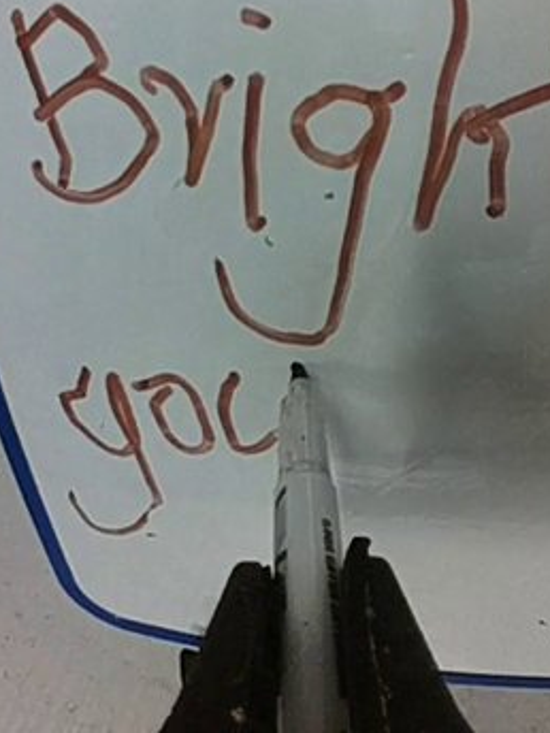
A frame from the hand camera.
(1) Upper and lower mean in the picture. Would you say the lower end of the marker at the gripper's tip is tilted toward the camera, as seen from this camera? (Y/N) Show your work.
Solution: Ends: lower 314,732; upper 302,363
Axis, upper to lower (right, down, forward): [-0.02, 0.45, -0.89]
Result: Y
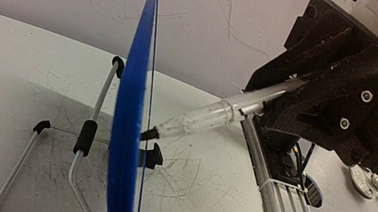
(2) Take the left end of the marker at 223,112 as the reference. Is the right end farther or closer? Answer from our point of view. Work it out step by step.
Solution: Ends: right 304,82; left 141,139
Axis, left to right (right, down, forward): [0.87, -0.27, 0.41]
Result: Farther
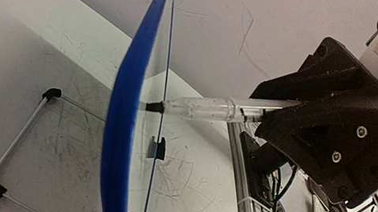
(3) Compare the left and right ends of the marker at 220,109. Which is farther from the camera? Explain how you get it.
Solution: Ends: left 139,108; right 300,109
Axis, right to left (right, down, forward): [-0.91, -0.01, -0.41]
Result: Right
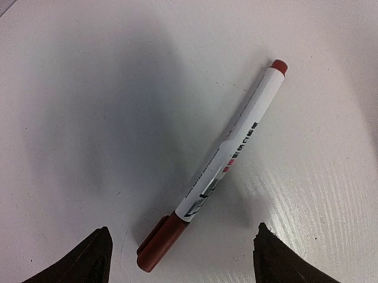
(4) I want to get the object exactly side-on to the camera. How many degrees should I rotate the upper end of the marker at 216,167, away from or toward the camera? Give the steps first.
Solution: Ends: upper 282,61; lower 140,267
Axis, lower to upper (right, down, forward): [0.56, -0.83, 0.00]
Result: Turn it away from the camera by 3°
